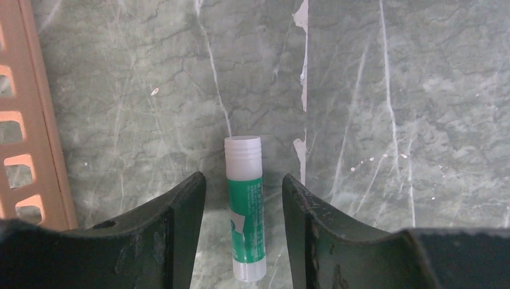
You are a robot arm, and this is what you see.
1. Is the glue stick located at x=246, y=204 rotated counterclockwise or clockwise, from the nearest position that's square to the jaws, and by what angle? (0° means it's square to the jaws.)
5 degrees counterclockwise
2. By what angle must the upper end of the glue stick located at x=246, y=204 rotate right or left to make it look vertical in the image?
Turn it 3 degrees right
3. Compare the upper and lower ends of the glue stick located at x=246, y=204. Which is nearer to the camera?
The upper end
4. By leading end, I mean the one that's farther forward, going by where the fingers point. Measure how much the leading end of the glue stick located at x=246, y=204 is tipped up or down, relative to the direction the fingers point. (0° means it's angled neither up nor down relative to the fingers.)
47 degrees up
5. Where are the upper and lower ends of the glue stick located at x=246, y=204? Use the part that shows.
x=242, y=136 and x=251, y=281
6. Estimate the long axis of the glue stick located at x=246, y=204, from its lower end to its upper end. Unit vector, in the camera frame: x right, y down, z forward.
(-0.05, -0.99, -0.12)
